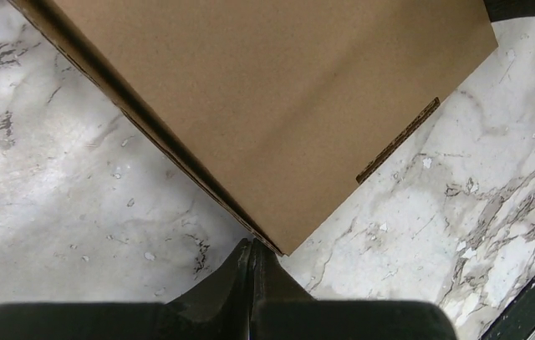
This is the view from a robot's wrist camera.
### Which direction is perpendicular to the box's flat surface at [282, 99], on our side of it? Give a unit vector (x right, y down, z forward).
[0.38, 0.20, -0.90]

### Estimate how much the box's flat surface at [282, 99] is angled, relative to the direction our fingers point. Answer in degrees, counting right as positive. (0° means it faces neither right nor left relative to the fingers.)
26

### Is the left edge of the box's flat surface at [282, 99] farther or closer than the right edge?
closer

